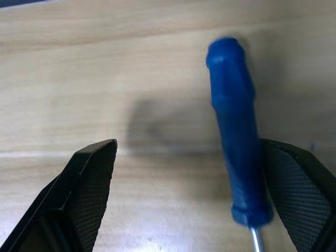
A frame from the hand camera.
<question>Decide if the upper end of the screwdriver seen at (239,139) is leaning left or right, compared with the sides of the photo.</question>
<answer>left</answer>
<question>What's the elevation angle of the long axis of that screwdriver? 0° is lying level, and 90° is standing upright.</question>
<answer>0 degrees</answer>
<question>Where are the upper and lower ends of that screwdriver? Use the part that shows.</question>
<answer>(221,38) and (257,251)</answer>
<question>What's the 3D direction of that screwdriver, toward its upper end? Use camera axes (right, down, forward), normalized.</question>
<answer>(-0.12, -0.98, 0.17)</answer>
